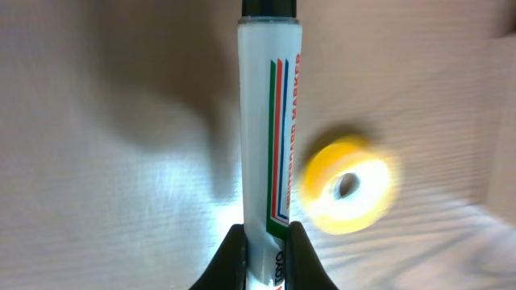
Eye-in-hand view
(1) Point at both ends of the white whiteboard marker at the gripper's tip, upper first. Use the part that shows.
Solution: (270, 0) and (266, 289)
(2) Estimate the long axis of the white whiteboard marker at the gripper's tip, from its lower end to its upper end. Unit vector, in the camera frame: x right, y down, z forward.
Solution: (0.00, -0.95, -0.31)
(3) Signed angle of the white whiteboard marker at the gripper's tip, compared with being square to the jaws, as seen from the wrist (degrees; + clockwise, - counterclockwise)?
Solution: 0
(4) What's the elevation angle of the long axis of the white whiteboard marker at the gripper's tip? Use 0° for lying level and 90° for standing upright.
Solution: 1 degree.
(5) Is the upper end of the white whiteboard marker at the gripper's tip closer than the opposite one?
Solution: Yes.
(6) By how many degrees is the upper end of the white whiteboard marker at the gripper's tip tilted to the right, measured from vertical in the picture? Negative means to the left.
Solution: 1
